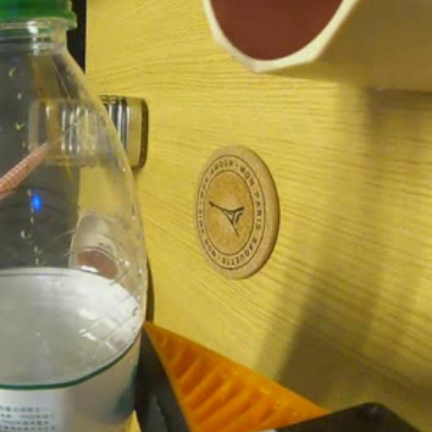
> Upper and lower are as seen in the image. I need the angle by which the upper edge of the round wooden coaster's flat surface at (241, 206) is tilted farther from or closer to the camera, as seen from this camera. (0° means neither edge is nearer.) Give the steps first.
Normal (right, down, forward): (-0.83, -0.03, -0.56)
Result: Farther by 4°.
